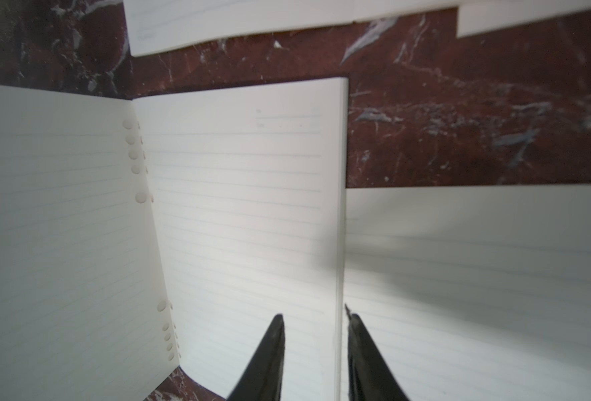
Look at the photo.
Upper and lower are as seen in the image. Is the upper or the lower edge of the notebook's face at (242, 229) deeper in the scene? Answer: lower
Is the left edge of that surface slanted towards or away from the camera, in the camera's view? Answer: away
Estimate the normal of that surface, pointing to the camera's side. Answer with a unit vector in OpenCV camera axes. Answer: (-0.47, 0.23, -0.85)
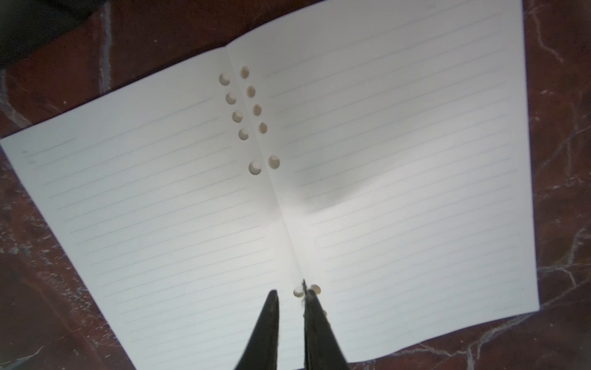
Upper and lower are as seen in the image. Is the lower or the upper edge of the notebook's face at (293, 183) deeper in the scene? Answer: lower
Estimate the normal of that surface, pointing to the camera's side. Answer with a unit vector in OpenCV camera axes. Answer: (0.00, 0.26, -0.97)
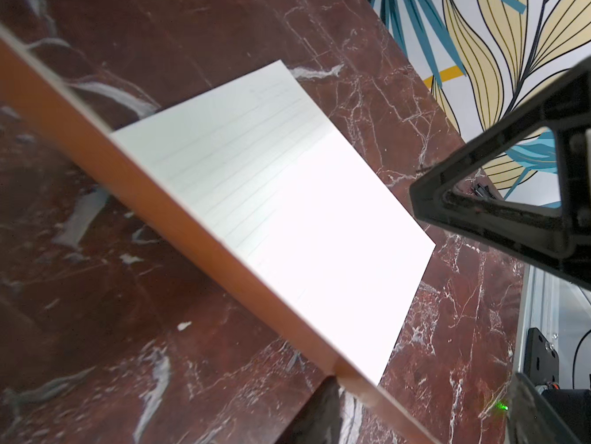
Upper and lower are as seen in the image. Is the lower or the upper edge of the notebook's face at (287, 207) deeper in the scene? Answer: upper
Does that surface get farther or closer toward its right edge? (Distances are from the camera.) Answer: farther
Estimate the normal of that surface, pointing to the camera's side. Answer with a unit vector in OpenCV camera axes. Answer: (0.41, -0.30, -0.86)
